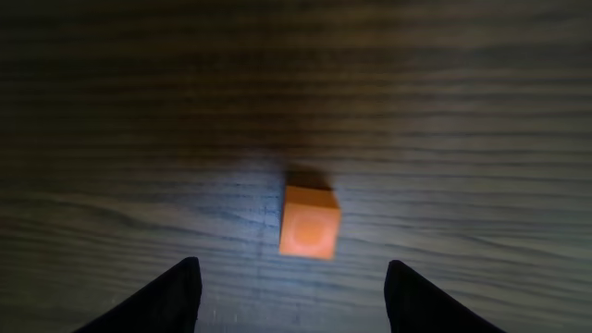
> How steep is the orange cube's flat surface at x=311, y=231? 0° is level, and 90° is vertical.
3 degrees
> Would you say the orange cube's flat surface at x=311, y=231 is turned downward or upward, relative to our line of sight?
down
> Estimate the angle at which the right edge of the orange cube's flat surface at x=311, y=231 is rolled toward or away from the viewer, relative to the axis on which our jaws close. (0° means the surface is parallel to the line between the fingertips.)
away by 7 degrees
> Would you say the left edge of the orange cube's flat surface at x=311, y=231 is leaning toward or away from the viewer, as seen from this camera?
toward
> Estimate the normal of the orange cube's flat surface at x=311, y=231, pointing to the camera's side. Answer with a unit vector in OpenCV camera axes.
(0.08, 0.21, -0.98)
